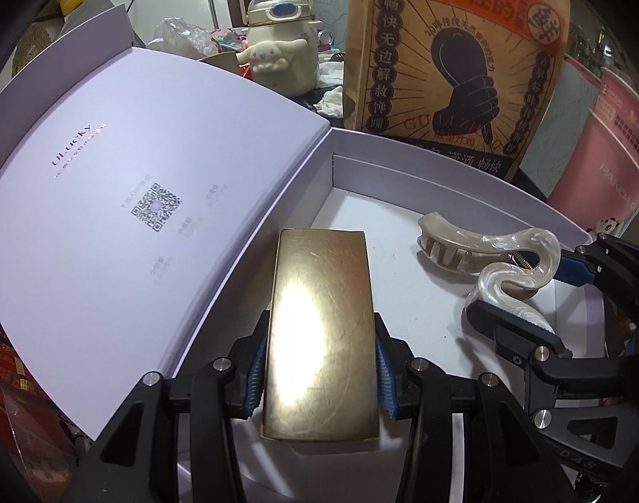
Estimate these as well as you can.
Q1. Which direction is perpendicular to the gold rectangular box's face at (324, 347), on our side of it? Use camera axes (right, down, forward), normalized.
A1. [0.05, -0.55, -0.84]

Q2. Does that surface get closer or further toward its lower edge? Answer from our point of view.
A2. closer

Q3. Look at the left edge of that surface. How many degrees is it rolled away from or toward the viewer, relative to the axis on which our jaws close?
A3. 2 degrees toward

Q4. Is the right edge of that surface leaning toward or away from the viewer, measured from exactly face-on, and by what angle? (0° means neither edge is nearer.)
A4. 4 degrees away

